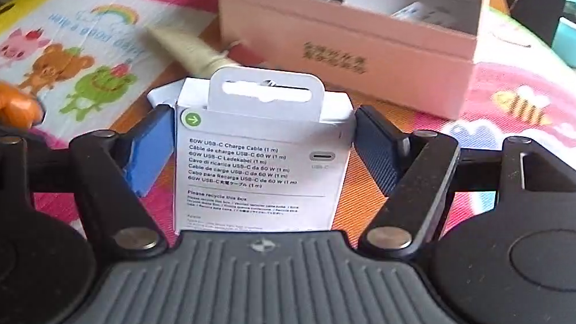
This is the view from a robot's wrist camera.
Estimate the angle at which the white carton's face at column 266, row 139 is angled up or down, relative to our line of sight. Down by 21°
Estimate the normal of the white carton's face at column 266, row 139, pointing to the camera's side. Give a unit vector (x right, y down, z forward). [0.04, 0.40, -0.92]
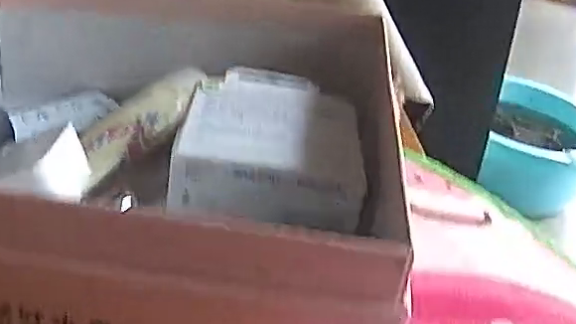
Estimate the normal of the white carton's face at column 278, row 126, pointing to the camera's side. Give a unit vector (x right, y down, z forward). [0.15, -0.85, -0.50]
